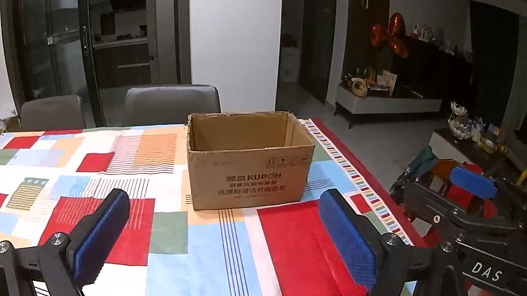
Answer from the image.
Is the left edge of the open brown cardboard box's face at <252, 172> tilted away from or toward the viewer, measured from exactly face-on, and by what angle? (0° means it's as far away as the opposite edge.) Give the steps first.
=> Normal (right, down, forward): [0.23, 0.57, -0.79]
Result: 14 degrees toward.
